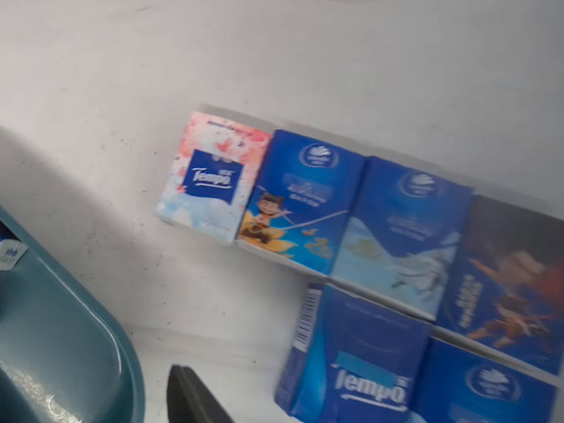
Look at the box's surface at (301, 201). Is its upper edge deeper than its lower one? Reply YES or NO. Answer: YES
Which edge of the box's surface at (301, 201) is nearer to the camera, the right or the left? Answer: Left
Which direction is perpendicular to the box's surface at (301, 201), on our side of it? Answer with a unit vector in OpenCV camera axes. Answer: (0.31, -0.18, -0.93)
